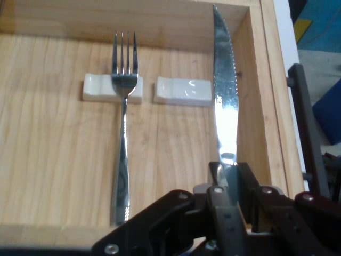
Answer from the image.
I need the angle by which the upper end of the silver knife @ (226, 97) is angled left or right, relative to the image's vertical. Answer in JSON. {"direction": "left", "degrees": 2}
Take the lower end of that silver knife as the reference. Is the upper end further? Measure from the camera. yes
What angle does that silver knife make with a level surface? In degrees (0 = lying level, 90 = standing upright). 5 degrees
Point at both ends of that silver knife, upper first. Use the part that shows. (222, 4) and (230, 185)
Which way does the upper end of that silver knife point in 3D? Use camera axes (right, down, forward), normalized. [0.02, -0.93, 0.36]
